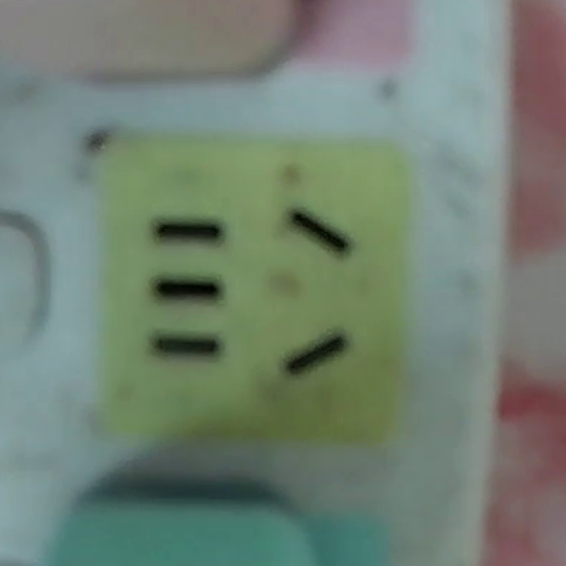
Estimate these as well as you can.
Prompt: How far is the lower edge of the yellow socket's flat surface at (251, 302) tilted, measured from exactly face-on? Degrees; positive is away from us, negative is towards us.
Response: 7

